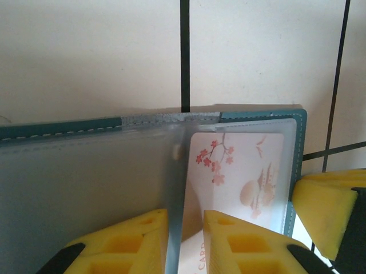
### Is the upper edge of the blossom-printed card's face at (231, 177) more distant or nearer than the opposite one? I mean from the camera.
Nearer.

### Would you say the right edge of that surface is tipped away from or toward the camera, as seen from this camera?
Away.

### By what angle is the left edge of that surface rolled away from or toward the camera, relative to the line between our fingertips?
Toward by 25°.

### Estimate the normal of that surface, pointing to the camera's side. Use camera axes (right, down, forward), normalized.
[0.42, 0.16, -0.89]

